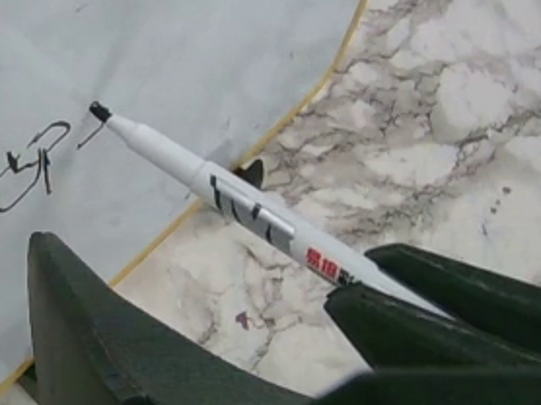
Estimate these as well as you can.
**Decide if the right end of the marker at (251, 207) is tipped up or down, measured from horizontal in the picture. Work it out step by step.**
Ends: right (442, 322); left (88, 110)
Result: Down

